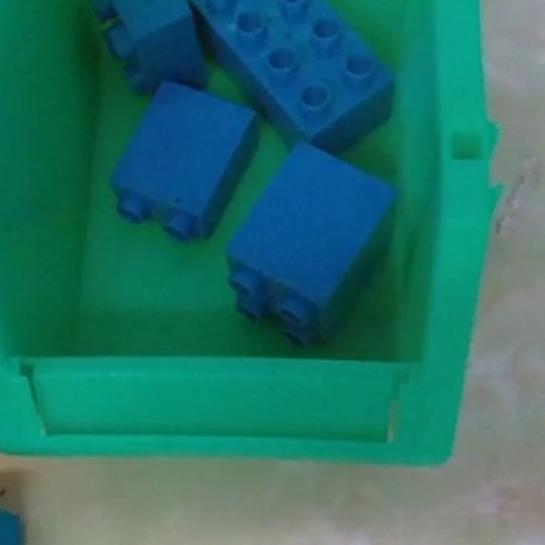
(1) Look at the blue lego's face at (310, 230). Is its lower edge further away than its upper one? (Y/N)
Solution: N
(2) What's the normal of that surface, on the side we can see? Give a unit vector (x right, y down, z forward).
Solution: (-0.08, -0.43, -0.90)
